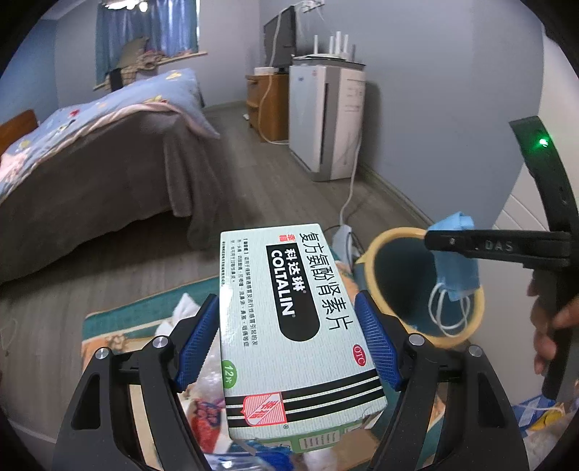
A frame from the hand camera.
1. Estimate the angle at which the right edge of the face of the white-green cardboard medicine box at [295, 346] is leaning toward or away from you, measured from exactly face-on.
3 degrees away.
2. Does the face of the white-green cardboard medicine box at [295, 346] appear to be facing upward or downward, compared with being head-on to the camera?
Up.
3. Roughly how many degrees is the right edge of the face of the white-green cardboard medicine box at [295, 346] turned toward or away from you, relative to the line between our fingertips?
0 degrees.
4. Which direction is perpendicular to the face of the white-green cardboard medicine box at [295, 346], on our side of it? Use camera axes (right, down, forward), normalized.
[0.02, -0.74, -0.68]
